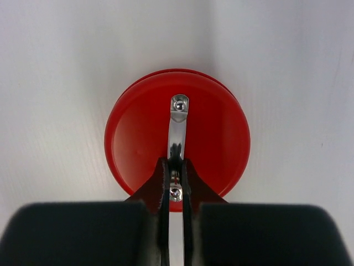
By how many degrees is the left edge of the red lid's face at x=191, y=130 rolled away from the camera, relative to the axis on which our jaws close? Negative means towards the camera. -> 2
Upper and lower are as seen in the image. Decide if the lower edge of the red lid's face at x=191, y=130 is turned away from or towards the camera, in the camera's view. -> away from the camera
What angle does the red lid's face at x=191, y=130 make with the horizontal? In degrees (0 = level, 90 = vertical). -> 3 degrees
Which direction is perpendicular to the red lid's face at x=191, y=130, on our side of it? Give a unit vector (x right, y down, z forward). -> [-0.04, 0.29, -0.96]
